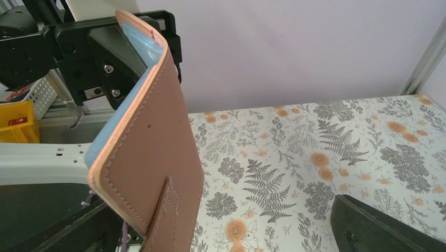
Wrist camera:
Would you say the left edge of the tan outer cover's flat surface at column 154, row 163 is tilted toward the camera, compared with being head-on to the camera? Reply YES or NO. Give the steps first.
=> Normal (right, down, forward): (0.99, 0.00, -0.13)
Result: YES
